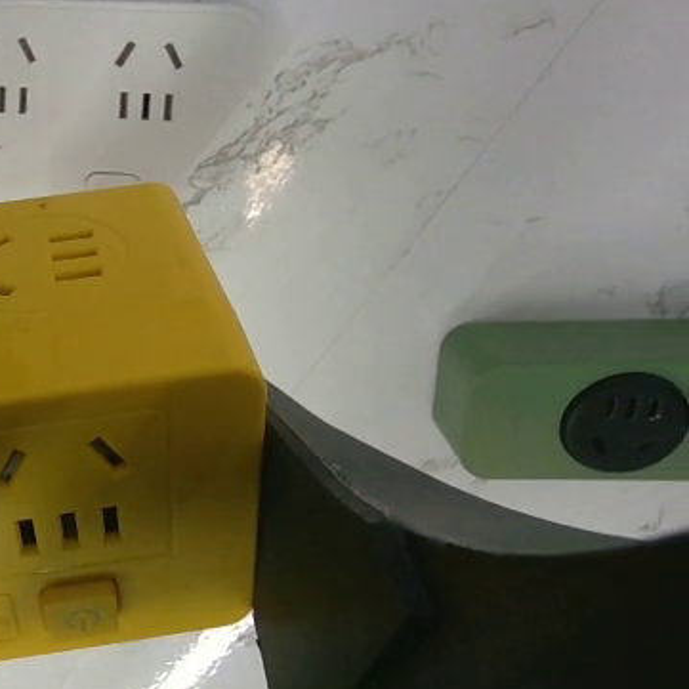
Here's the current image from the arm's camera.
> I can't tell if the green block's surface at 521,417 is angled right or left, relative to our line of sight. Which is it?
right
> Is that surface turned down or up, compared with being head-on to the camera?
down
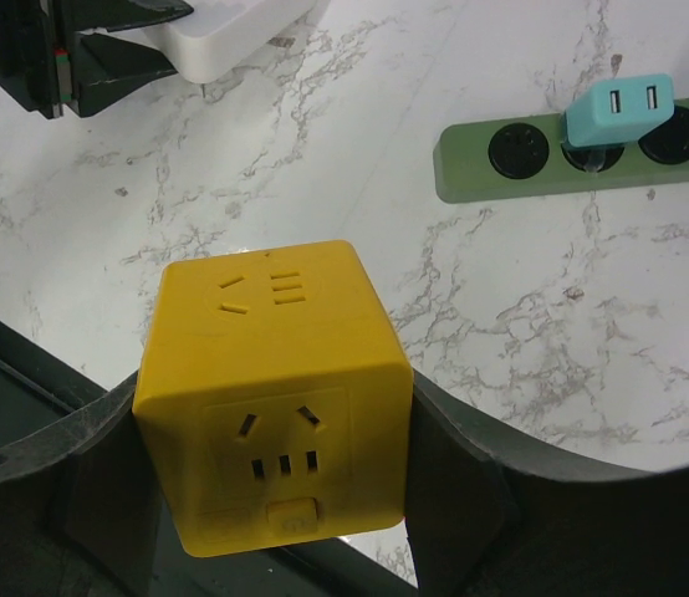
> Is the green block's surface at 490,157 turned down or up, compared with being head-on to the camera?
up
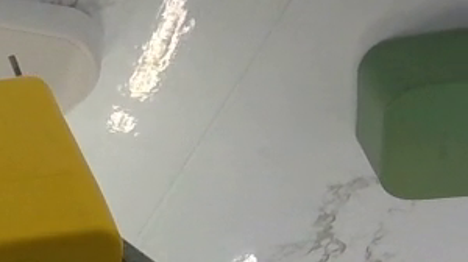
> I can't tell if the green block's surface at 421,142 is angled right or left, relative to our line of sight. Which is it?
right
